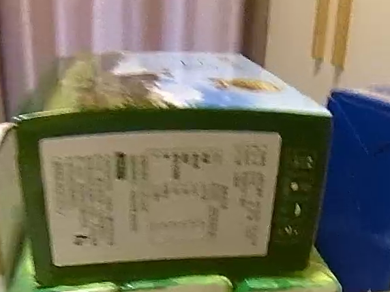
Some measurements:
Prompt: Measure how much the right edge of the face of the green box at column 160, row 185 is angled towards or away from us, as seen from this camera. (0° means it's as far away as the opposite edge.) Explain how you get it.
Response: Normal (right, down, forward): x=0.14, y=0.29, z=-0.95
Result: 5° away from us

